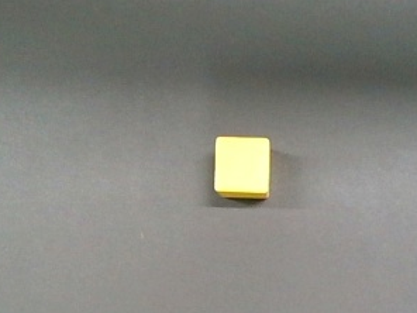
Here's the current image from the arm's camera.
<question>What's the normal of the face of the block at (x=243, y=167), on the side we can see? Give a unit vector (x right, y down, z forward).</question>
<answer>(-0.04, -0.20, -0.98)</answer>
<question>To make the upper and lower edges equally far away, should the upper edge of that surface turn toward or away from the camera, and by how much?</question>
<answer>turn it toward the camera by 11 deg</answer>
